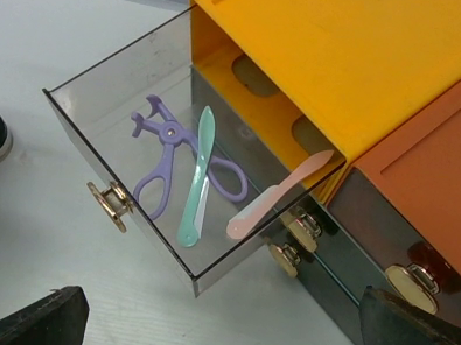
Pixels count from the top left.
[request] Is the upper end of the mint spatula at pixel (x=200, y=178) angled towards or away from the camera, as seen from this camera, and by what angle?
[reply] 13° away from the camera.
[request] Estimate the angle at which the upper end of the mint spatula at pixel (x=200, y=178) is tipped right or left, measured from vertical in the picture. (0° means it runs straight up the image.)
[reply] 9° right.
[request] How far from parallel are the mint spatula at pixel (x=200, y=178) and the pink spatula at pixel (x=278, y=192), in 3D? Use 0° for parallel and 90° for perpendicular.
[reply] 42°.
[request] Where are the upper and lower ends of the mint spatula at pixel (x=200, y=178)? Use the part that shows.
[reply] (x=211, y=107) and (x=188, y=247)
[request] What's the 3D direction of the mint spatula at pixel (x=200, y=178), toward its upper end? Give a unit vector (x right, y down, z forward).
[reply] x=0.15, y=-0.96, z=0.24
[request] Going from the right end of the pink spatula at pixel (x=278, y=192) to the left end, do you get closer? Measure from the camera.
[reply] Yep.
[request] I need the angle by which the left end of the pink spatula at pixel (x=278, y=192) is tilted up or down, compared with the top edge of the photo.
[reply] 40° down.
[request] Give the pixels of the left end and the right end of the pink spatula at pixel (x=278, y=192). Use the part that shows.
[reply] (x=227, y=235) and (x=330, y=148)
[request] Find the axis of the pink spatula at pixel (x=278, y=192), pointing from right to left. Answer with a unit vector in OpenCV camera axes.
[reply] x=-0.74, y=0.58, z=-0.34
